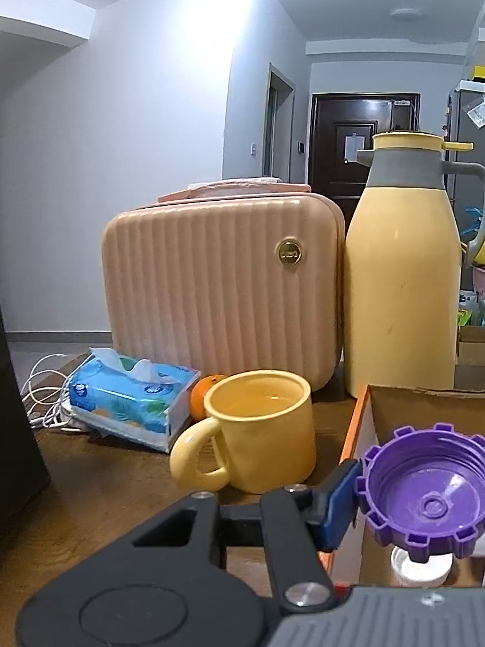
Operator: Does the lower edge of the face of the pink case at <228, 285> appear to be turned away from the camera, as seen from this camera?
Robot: Yes
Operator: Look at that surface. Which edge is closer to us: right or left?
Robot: Right
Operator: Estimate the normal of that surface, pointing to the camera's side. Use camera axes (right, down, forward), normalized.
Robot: [-0.30, 0.29, -0.91]
